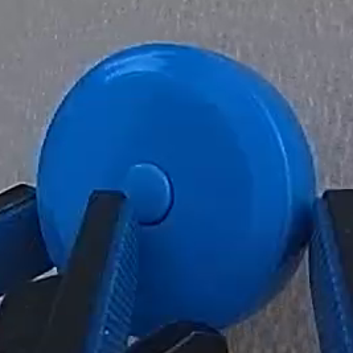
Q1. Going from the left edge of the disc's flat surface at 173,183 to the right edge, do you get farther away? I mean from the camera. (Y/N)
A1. N

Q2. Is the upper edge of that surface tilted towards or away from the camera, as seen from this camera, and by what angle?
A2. 4 deg towards

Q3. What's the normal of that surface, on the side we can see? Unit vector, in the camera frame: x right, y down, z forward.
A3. x=-0.45, y=0.06, z=-0.89

